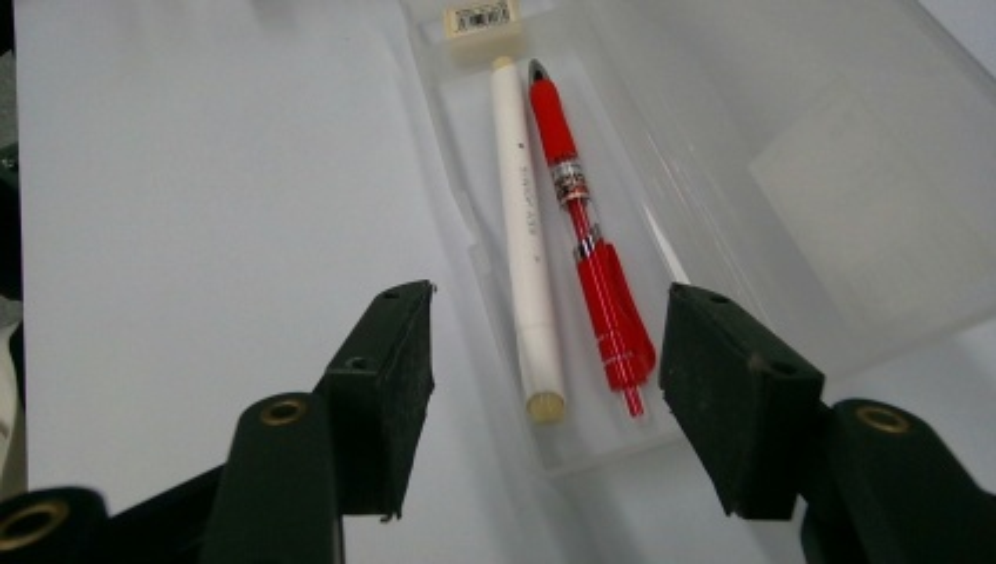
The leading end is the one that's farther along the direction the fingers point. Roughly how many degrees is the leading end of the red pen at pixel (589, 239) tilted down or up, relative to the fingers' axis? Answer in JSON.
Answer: {"direction": "up", "degrees": 47}
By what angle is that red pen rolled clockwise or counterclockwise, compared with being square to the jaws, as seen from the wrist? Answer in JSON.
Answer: {"direction": "counterclockwise", "degrees": 16}
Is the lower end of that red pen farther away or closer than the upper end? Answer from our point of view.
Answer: closer
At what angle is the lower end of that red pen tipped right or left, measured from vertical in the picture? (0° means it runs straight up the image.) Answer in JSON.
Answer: {"direction": "right", "degrees": 18}
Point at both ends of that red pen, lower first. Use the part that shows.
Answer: (645, 415) and (532, 60)
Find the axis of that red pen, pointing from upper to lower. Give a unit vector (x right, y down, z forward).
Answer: (0.20, 0.89, -0.41)
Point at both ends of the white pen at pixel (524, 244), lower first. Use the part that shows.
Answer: (546, 422) and (502, 57)
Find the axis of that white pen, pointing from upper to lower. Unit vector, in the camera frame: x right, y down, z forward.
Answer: (0.08, 0.91, -0.41)
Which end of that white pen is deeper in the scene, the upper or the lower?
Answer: upper
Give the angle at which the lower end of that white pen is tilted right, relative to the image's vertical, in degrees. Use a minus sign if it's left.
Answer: 7
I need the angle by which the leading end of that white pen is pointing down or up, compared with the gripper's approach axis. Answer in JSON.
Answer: {"direction": "up", "degrees": 48}
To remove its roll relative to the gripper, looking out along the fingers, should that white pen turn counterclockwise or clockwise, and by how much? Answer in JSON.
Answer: {"turn": "clockwise", "degrees": 7}
